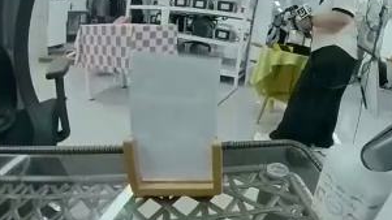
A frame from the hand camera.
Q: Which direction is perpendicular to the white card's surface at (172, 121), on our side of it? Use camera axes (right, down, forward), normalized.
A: x=-0.18, y=0.03, z=-0.98
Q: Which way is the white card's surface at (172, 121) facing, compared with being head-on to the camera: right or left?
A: left
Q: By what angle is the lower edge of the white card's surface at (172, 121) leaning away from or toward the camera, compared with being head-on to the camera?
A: 5° away
